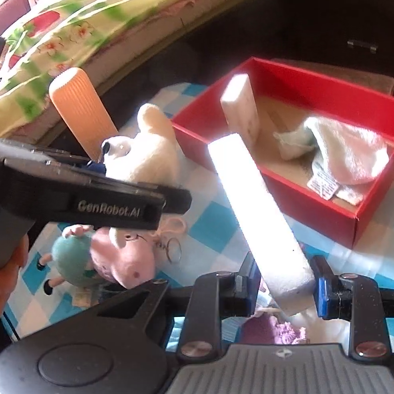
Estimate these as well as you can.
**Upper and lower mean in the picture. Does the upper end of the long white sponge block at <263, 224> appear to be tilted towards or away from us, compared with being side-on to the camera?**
away

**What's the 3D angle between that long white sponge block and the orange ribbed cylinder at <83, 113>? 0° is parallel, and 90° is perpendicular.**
85°

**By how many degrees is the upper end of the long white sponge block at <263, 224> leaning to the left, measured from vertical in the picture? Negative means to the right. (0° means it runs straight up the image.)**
25

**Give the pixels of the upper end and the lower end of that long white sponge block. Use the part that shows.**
<223, 136> and <305, 310>

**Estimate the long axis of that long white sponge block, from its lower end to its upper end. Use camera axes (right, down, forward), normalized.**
[-0.25, -0.77, 0.58]

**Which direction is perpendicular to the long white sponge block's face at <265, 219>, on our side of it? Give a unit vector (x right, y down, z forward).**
[-0.35, -0.49, -0.80]

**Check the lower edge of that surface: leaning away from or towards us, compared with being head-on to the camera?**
towards

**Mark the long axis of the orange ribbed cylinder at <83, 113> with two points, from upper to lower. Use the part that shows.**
<61, 73> and <107, 152>

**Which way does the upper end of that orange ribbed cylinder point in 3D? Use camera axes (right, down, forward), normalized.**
[-0.31, -0.58, -0.75]

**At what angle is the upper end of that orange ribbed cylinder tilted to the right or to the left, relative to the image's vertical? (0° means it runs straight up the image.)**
left by 30°

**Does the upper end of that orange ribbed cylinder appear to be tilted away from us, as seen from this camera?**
no

